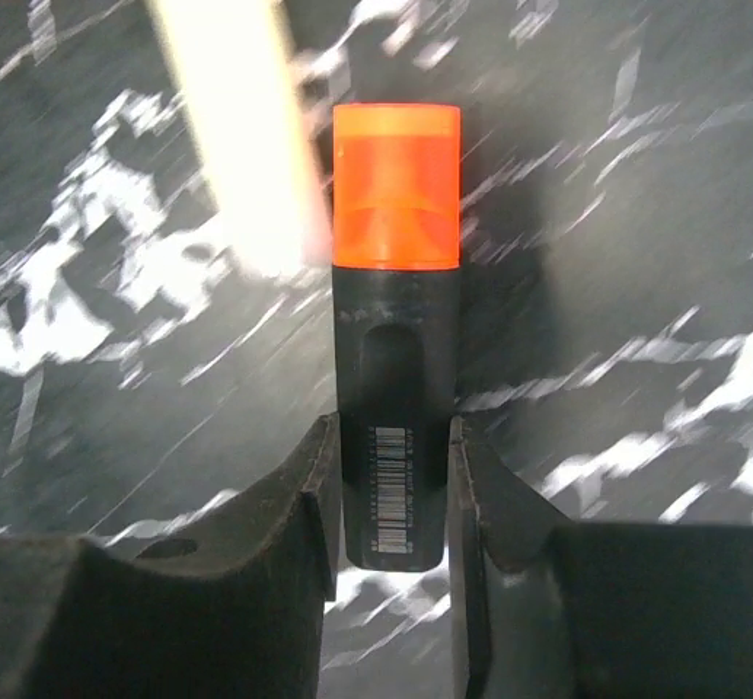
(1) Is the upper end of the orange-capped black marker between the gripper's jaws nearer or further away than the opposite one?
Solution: nearer
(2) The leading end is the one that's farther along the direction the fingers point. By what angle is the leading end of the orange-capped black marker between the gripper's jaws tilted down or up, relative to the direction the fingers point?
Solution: 54 deg up
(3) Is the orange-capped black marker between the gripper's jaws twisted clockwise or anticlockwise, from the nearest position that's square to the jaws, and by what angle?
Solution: 2 deg clockwise
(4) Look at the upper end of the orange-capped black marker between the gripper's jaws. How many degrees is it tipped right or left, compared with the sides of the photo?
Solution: 0 deg
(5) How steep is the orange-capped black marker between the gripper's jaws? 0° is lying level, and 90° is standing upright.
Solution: 2 deg
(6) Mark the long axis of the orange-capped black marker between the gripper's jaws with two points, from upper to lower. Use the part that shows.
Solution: column 398, row 104 and column 394, row 571
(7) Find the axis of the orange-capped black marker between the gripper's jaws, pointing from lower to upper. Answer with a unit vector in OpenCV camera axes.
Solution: x=0.00, y=-0.97, z=-0.24
